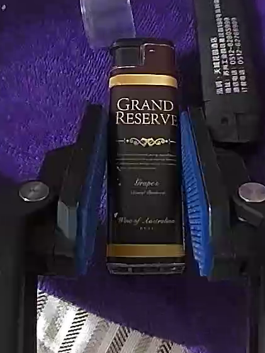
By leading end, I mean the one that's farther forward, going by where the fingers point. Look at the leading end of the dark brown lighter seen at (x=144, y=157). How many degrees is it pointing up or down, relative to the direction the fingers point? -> up by 44°
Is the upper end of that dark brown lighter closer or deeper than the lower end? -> deeper
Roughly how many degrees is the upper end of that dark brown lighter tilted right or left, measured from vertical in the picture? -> left by 1°
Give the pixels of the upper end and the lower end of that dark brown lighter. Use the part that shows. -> (x=142, y=37) and (x=146, y=276)
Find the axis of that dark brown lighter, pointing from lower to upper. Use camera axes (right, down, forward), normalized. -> [-0.01, -0.99, 0.13]
